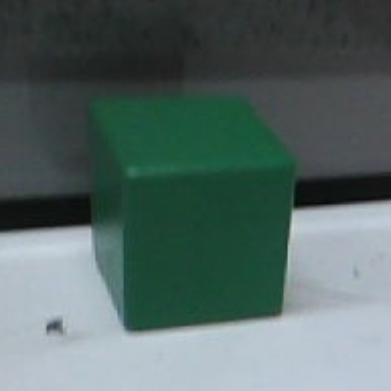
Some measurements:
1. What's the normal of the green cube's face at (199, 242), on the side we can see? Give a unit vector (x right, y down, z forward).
x=0.24, y=0.40, z=-0.88
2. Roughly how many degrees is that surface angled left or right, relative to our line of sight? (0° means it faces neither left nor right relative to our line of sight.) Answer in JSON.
{"direction": "right", "degrees": 16}
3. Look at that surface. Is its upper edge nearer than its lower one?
Yes.
